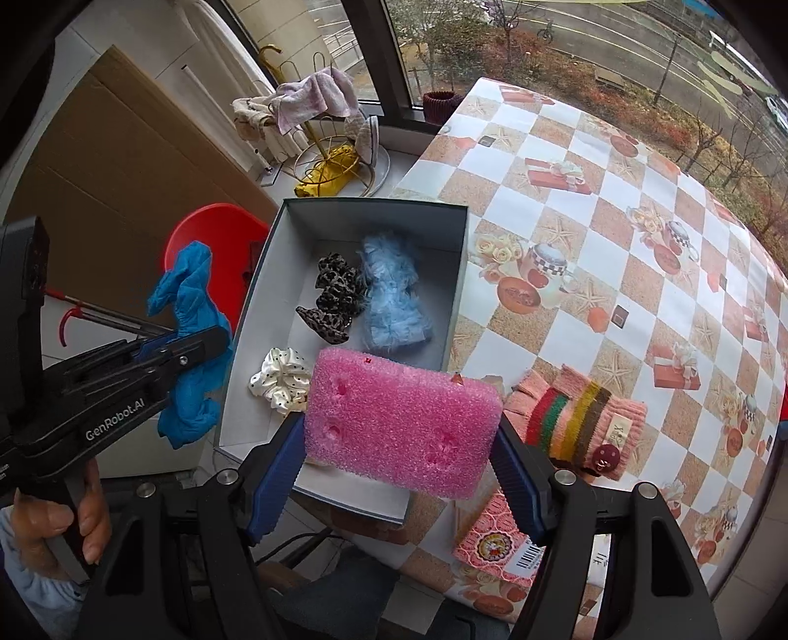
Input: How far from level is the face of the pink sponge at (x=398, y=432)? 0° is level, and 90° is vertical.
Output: 12°
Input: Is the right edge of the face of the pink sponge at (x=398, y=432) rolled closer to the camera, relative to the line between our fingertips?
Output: Yes
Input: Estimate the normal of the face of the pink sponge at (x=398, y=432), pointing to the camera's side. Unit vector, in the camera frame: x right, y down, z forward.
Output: (-0.15, -0.04, -0.99)
